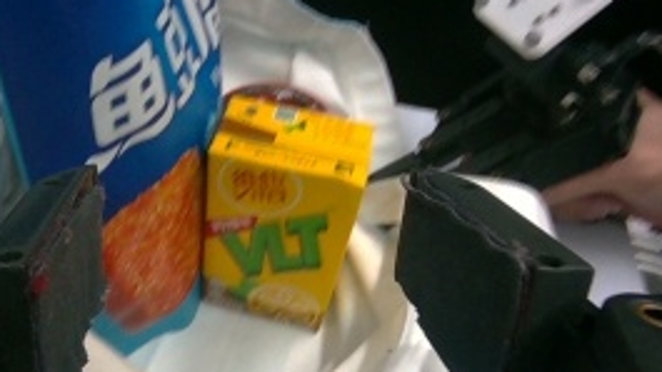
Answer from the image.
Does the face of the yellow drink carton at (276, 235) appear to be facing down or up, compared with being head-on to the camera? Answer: Down.
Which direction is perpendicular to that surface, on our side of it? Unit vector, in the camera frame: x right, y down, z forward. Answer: [-0.12, 0.64, -0.76]
